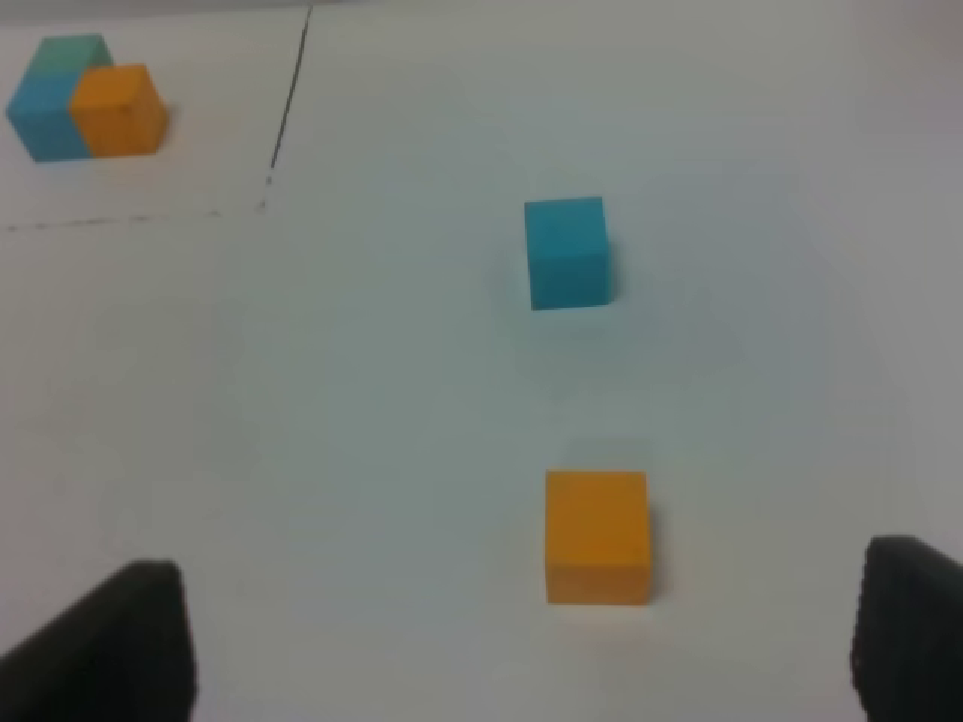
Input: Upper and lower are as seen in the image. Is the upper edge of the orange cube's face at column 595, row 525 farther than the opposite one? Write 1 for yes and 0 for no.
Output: 1
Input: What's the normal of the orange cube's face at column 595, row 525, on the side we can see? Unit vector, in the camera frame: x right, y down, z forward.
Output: (-0.08, -0.59, -0.80)
